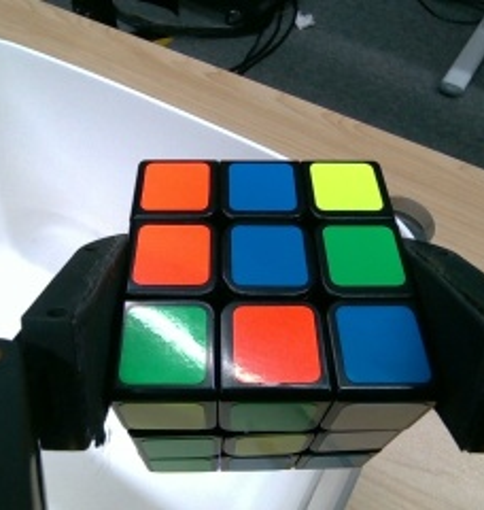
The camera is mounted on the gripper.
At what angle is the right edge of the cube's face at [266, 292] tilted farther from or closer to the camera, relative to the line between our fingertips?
0°

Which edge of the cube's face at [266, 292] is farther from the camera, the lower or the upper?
The upper edge

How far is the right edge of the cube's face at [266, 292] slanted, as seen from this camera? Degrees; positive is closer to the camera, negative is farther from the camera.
-5

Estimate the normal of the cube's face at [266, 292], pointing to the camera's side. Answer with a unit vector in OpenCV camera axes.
(0.04, -0.55, -0.83)

